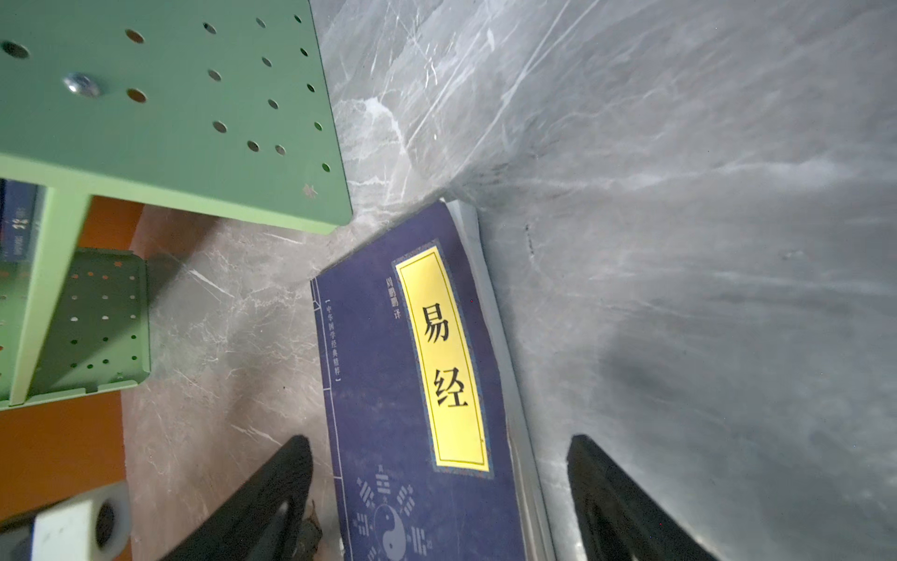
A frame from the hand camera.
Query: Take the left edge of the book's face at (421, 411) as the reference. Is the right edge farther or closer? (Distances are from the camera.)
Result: closer
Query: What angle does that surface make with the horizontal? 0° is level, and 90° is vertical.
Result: 2 degrees
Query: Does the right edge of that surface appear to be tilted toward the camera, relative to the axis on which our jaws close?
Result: yep
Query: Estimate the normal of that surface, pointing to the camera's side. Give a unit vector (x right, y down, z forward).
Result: [-0.57, 0.00, -0.83]
